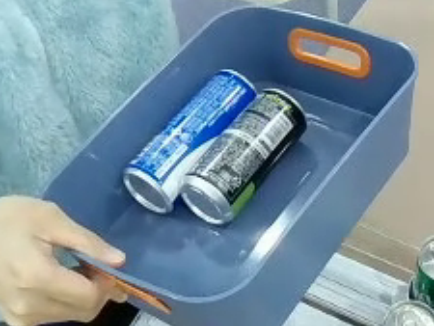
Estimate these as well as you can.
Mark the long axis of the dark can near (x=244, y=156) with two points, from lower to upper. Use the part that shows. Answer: (x=195, y=213) and (x=294, y=99)
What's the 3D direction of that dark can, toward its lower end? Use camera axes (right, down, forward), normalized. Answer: [-0.60, 0.69, -0.41]
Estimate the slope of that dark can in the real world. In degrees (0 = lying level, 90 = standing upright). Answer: 1°
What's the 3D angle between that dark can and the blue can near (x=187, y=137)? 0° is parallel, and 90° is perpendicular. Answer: 2°
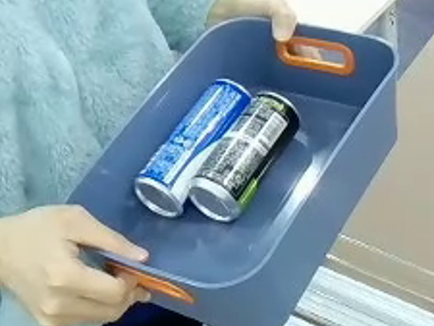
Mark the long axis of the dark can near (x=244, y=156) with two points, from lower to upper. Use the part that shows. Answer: (x=204, y=213) and (x=286, y=99)
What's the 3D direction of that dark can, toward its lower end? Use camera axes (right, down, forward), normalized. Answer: [-0.51, 0.71, -0.48]
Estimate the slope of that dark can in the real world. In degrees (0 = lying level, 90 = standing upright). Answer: 1°
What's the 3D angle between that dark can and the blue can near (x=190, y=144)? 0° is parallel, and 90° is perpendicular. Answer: 3°
